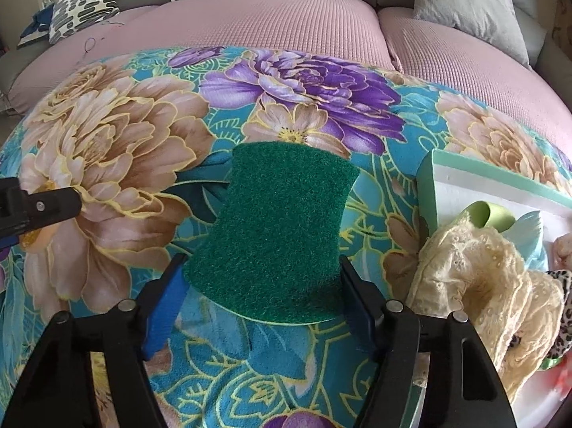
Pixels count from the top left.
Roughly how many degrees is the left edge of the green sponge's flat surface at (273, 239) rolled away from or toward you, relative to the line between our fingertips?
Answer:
4 degrees away
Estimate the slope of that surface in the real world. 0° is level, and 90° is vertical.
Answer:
2 degrees
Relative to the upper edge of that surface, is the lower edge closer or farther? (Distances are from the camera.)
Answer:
Closer
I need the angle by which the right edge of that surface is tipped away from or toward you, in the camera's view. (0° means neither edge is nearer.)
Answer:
0 degrees
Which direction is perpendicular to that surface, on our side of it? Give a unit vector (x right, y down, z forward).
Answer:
[0.04, -0.44, -0.90]
